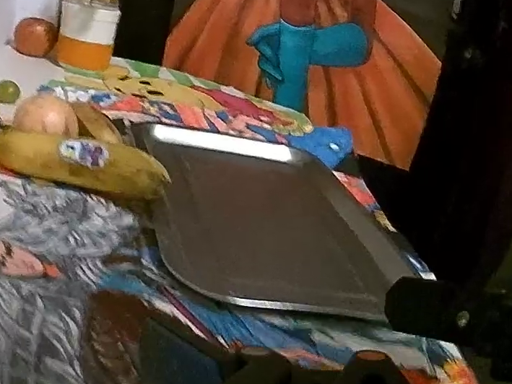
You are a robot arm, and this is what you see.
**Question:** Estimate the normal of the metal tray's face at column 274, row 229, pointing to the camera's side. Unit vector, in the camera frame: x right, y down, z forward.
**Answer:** (0.29, -0.89, -0.34)

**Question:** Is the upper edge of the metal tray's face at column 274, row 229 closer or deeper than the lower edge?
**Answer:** Deeper

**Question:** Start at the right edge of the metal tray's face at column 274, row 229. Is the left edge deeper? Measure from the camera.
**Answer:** No

